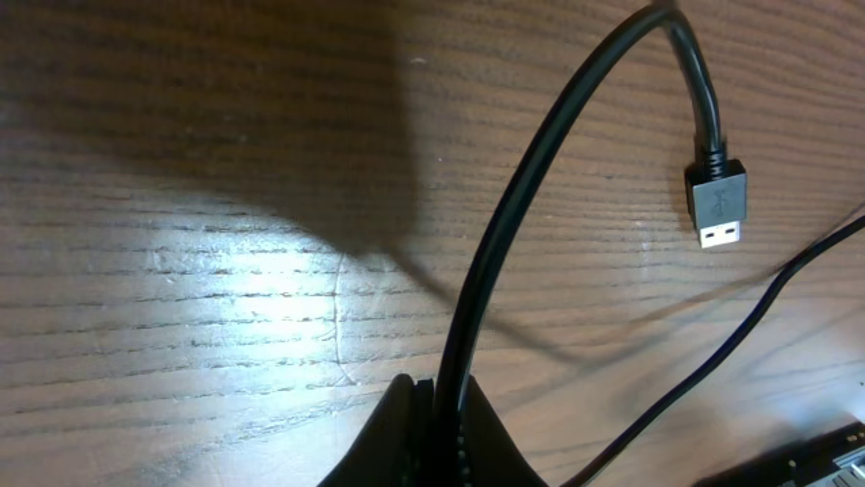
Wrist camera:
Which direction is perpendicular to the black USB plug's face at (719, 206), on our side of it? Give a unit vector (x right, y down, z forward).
x=0.10, y=0.72, z=-0.69
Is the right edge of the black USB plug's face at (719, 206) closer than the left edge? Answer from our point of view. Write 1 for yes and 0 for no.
0
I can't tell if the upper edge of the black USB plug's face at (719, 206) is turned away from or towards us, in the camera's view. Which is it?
Towards.
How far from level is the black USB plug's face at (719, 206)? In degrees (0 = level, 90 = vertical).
19°.
